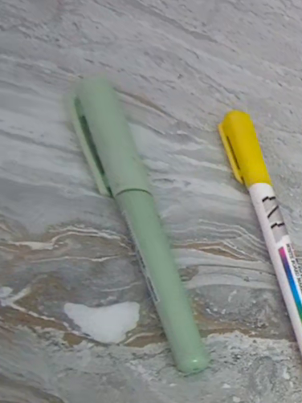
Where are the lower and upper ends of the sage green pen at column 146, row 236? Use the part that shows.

column 201, row 371 and column 81, row 77

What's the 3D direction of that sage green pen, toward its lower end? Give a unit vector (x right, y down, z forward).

x=0.20, y=0.78, z=-0.59

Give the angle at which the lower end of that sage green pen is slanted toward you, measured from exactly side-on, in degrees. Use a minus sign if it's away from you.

35

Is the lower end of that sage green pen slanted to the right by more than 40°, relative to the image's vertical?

no

